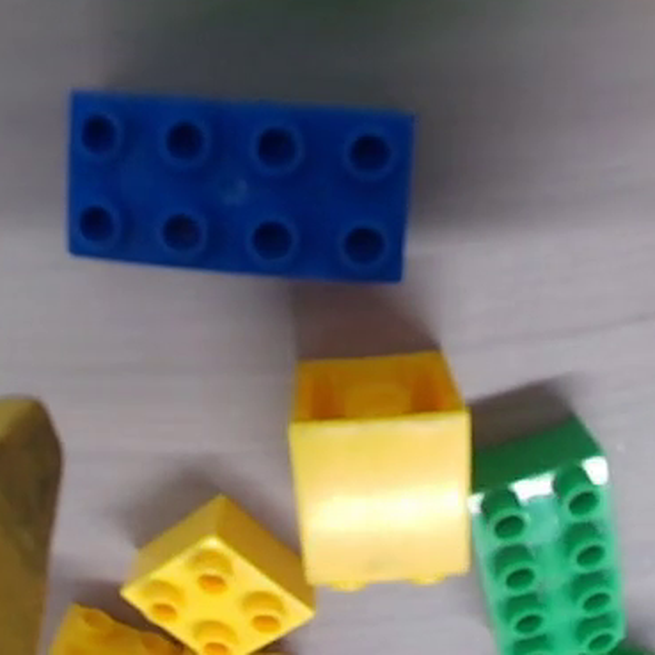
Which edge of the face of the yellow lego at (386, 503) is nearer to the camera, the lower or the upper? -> the upper edge
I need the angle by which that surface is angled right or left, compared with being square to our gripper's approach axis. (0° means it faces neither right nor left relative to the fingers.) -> 0 degrees
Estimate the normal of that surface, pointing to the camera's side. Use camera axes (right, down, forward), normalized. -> x=-0.01, y=0.33, z=-0.94
